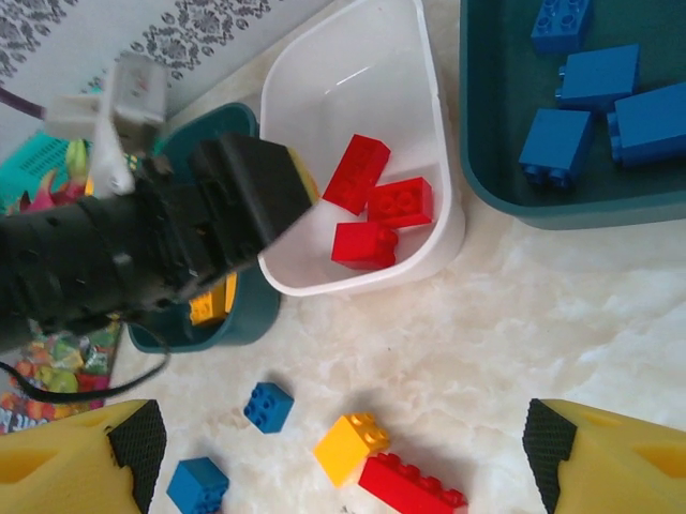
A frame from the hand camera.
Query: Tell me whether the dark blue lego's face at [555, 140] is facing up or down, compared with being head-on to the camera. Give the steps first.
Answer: Normal (right, down, forward): (-0.56, -0.26, -0.79)
Result: Up
